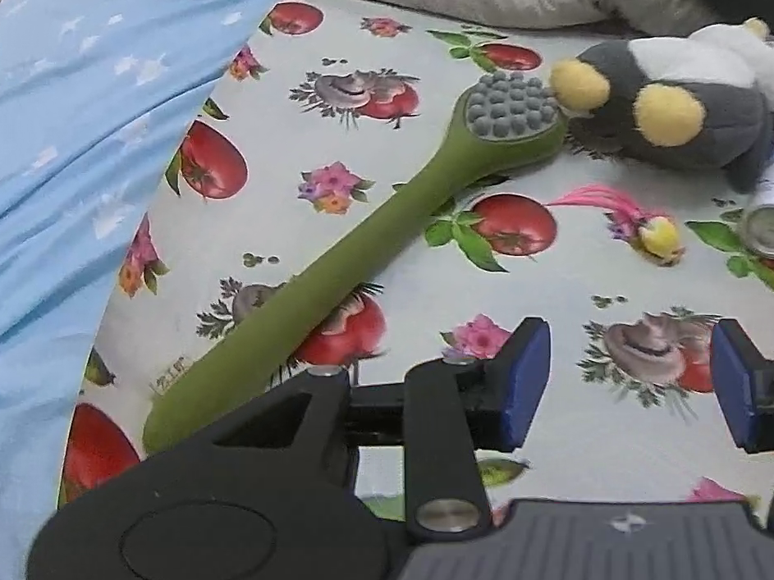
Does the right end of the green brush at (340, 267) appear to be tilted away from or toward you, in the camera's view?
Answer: away
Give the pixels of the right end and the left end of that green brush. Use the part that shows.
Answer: (548, 88) and (152, 456)
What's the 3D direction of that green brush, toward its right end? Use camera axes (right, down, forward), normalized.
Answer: x=0.61, y=-0.61, z=0.52
